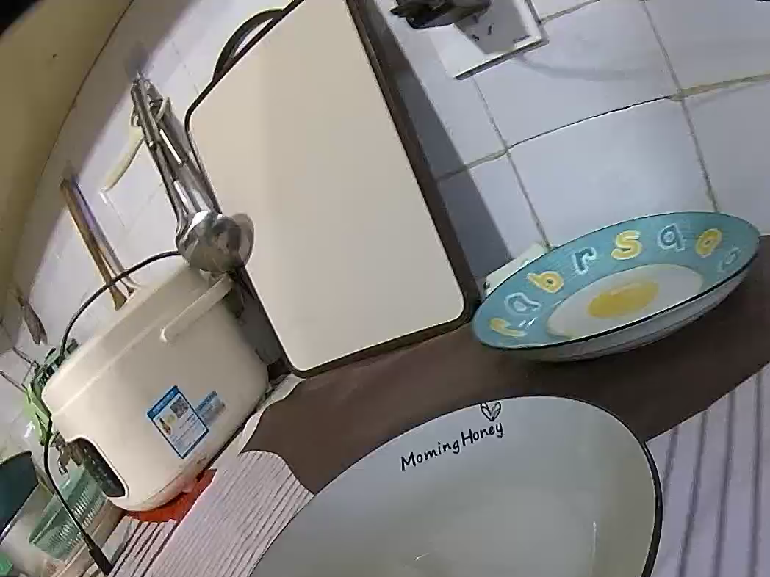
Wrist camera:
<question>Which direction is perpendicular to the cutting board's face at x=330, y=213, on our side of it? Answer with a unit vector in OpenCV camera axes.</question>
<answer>x=-0.59, y=0.33, z=-0.74</answer>
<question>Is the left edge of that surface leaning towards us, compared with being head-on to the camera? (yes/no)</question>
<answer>No</answer>
